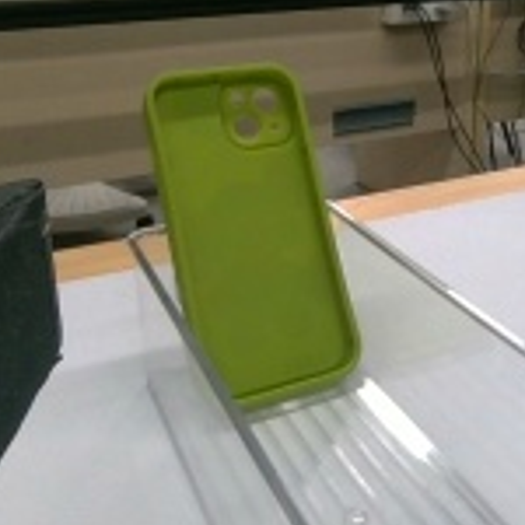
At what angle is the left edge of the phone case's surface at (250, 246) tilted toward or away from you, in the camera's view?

toward me by 13°

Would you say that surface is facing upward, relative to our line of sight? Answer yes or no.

yes

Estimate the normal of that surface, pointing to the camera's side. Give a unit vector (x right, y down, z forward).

(0.24, -0.13, -0.96)

